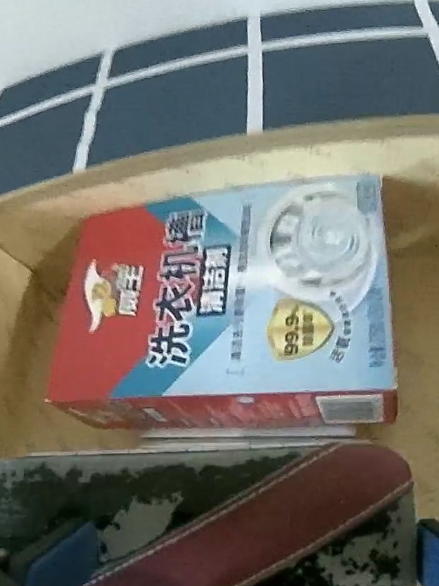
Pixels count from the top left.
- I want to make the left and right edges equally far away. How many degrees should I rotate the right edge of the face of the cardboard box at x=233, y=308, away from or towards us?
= Turn it away from us by 20°
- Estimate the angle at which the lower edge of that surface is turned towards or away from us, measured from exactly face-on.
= Towards by 28°
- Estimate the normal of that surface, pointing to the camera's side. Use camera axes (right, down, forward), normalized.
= (-0.32, -0.47, -0.82)
